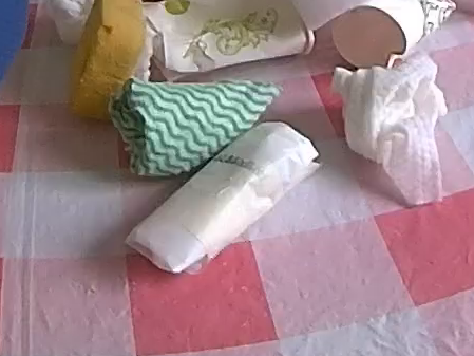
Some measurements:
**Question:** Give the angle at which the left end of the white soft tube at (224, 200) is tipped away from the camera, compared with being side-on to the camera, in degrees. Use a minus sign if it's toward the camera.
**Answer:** -20

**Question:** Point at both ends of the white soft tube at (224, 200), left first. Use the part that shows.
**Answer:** (145, 265) and (300, 131)

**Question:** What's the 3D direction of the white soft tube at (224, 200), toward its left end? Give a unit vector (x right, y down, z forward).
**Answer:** (-0.68, 0.64, -0.37)

